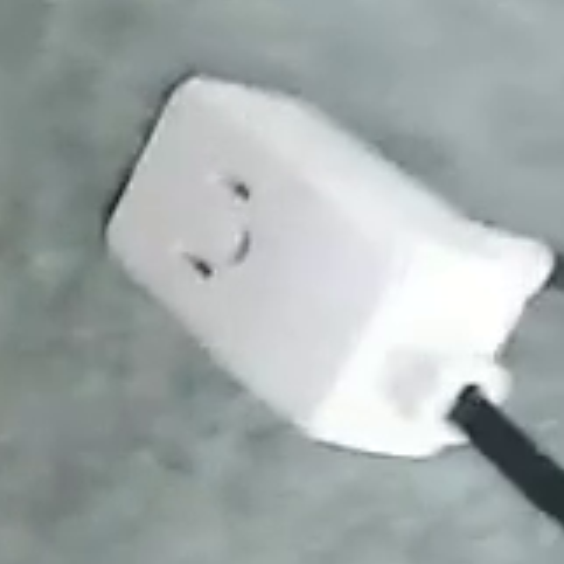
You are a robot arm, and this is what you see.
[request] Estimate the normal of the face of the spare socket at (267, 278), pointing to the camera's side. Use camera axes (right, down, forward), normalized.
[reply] [-0.71, -0.15, -0.69]
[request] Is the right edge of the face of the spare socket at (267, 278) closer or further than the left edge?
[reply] Closer
